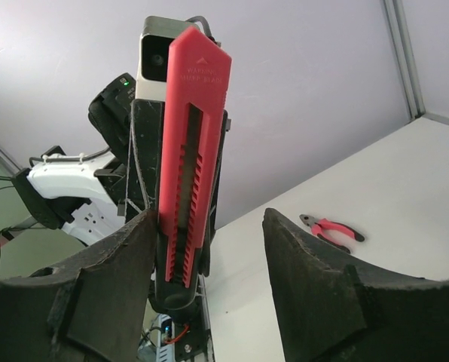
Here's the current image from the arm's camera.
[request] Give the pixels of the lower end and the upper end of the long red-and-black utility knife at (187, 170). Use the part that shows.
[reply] (171, 309) and (204, 28)
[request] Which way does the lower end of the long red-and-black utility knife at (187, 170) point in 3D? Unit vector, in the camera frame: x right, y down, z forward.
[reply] (-0.17, 0.82, 0.55)
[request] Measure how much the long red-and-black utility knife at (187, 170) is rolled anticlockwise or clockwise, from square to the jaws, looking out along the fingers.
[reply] Clockwise by 8 deg.
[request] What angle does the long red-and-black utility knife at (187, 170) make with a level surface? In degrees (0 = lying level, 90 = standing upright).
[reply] 52 deg.
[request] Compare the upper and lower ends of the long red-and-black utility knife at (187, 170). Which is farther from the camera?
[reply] The lower end.
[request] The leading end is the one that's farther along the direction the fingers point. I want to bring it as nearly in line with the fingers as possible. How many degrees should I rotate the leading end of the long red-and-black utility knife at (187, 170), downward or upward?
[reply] Turn it downward by 73 deg.
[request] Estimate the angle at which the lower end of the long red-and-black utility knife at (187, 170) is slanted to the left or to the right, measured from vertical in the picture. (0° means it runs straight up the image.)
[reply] To the left by 7 deg.
